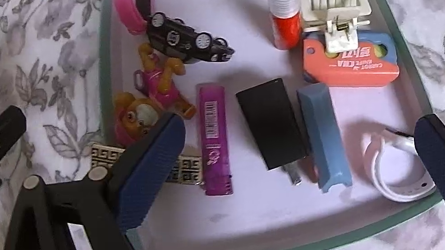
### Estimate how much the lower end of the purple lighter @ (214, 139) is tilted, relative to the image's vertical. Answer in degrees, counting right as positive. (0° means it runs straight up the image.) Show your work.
Ends: lower (218, 196); upper (212, 83)
Result: 3

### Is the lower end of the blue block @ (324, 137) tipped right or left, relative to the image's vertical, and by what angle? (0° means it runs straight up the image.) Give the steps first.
Ends: lower (338, 189); upper (311, 84)
Result: Right by 14°

